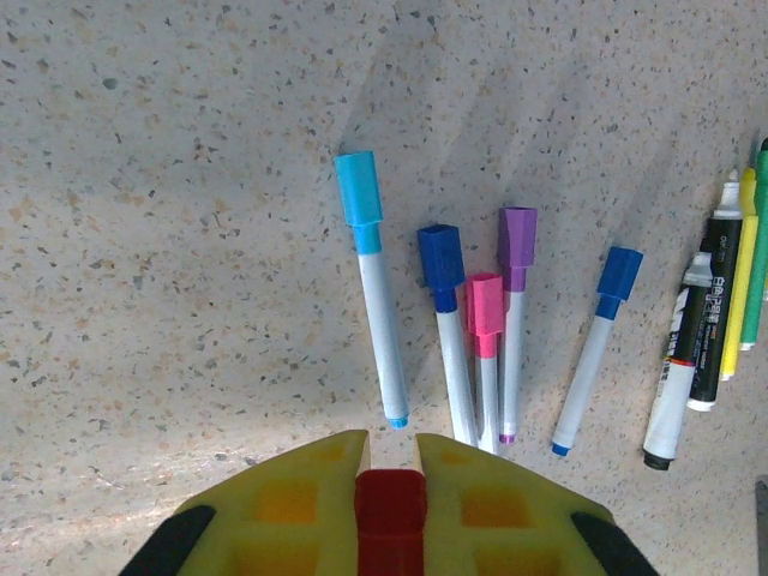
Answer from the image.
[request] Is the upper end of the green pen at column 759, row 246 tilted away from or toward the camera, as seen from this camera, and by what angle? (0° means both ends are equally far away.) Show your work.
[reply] Ends: upper column 767, row 138; lower column 751, row 350
Axis, lower to upper (right, down, forward): x=-0.07, y=-0.98, z=-0.17
Result: Toward by 6 degrees
